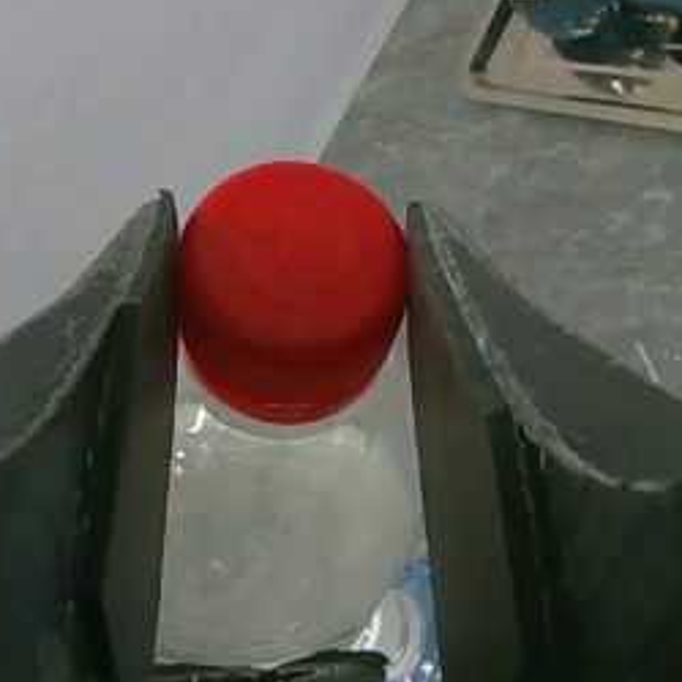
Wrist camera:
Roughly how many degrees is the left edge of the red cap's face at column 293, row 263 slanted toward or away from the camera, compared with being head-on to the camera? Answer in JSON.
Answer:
{"direction": "toward", "degrees": 4}
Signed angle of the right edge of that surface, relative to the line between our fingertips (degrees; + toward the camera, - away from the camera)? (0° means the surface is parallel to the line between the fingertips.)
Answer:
-4
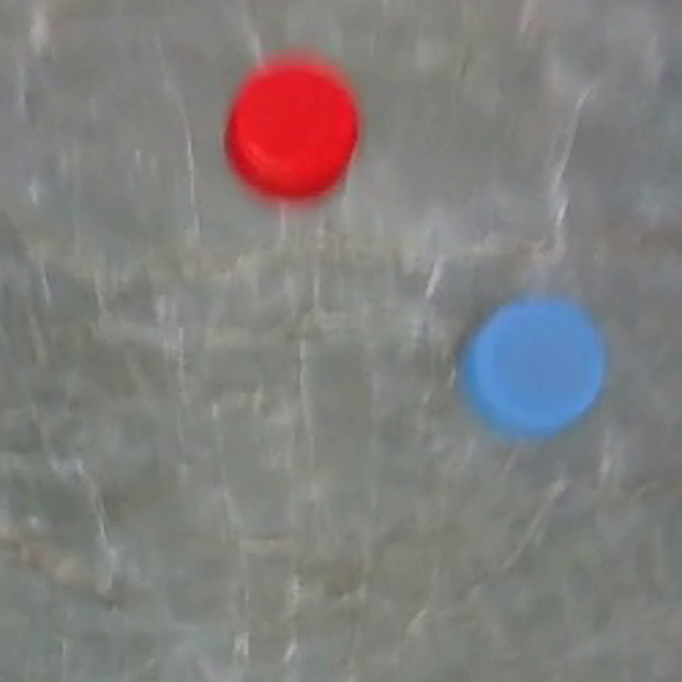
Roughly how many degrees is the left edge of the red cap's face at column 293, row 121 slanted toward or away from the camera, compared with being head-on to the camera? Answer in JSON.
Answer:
{"direction": "toward", "degrees": 3}
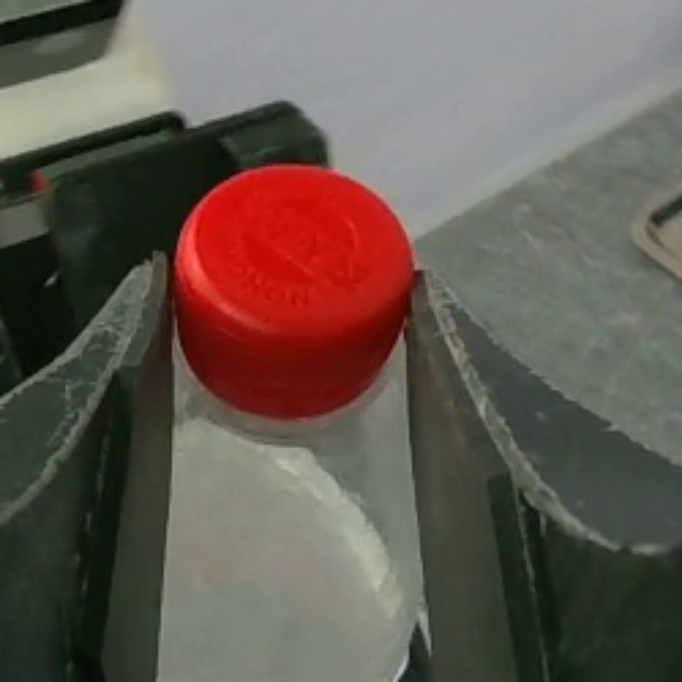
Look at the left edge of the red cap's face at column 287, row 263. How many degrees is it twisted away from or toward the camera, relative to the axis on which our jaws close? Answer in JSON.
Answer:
{"direction": "toward", "degrees": 5}
